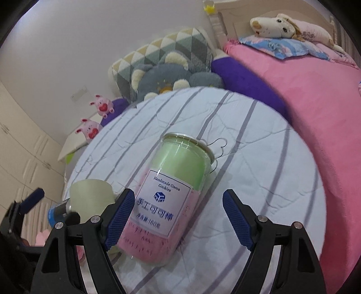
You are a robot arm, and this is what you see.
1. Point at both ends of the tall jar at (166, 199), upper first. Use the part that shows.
(190, 136) and (142, 261)
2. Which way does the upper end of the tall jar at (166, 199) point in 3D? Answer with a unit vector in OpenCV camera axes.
x=0.34, y=-0.85, z=0.40
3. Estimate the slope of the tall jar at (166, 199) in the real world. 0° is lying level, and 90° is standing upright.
3°
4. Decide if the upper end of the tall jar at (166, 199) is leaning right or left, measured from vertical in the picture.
right
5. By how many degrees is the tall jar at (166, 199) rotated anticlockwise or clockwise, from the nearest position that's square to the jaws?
clockwise by 25°
